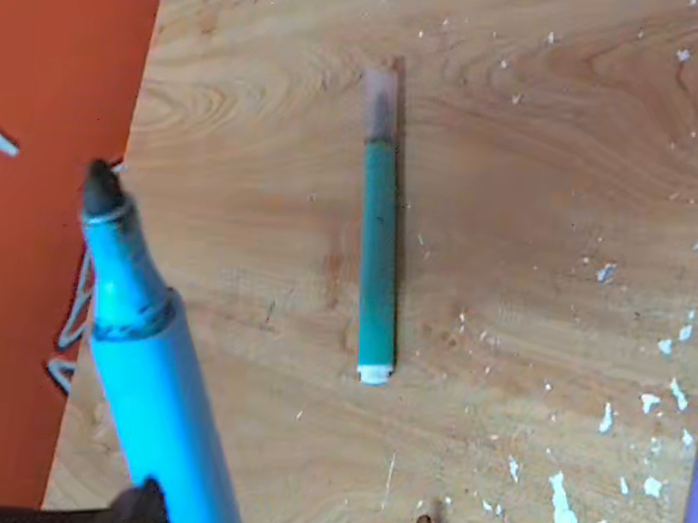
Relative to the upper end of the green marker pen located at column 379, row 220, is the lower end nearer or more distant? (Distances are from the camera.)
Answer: Nearer.
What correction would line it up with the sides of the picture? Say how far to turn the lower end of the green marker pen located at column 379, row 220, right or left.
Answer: Turn it right by 1°.
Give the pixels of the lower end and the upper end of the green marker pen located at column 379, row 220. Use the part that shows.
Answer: column 375, row 384 and column 383, row 66
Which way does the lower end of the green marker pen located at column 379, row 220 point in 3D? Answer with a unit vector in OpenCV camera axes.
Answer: (-0.02, 0.98, -0.20)
